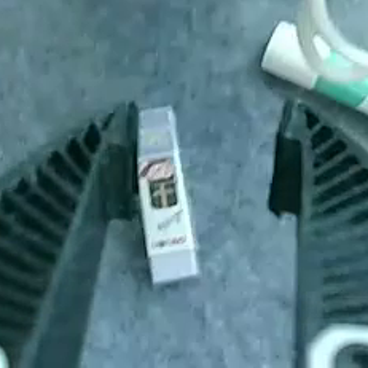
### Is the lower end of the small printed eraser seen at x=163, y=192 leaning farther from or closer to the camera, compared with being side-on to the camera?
Closer

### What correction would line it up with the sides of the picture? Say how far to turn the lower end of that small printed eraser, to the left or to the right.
Turn it 8 degrees left

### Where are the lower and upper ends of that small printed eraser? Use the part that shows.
x=175, y=281 and x=151, y=109

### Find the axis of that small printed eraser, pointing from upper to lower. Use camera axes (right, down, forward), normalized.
(0.16, 0.97, -0.21)

